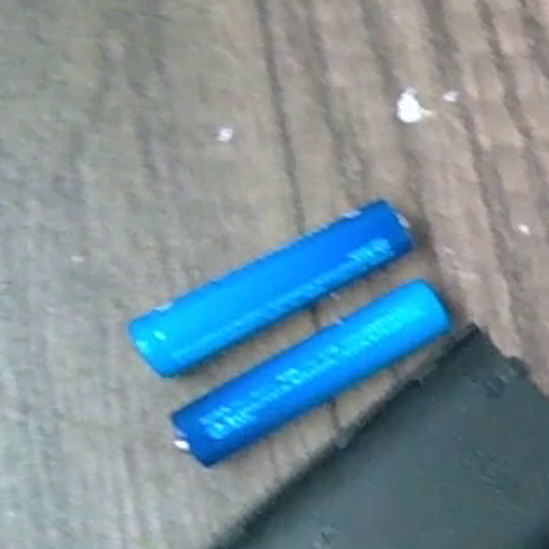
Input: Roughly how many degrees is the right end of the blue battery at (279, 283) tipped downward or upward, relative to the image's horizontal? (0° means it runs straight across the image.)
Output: 27 deg upward
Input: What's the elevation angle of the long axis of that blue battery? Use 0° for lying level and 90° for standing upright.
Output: 1 deg
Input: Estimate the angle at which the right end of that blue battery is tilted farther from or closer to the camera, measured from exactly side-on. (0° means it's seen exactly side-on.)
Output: 2 deg farther from the camera
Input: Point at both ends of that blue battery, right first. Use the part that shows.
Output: (403, 220) and (142, 354)
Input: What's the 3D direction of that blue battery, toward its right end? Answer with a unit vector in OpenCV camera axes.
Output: x=0.87, y=-0.49, z=0.03
